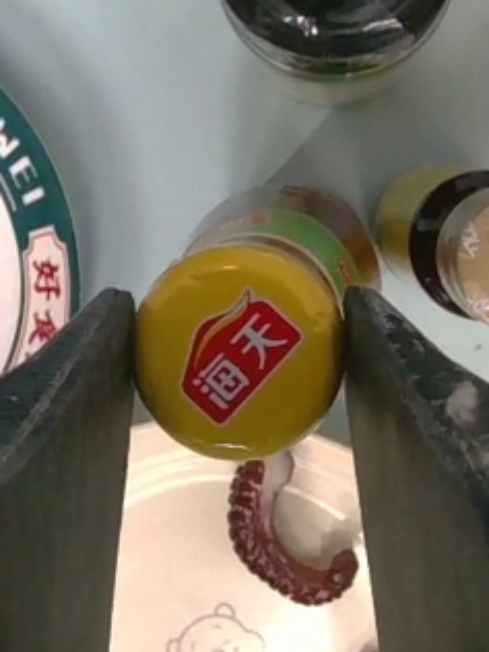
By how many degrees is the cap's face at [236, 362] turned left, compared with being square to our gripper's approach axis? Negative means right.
4
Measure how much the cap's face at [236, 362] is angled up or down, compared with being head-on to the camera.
down by 16 deg
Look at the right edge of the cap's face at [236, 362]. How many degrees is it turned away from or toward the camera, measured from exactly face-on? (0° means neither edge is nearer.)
toward the camera by 3 deg
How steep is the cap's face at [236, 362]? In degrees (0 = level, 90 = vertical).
6 deg
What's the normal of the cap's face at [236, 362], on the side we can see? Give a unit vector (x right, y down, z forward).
(-0.05, 0.24, -0.97)
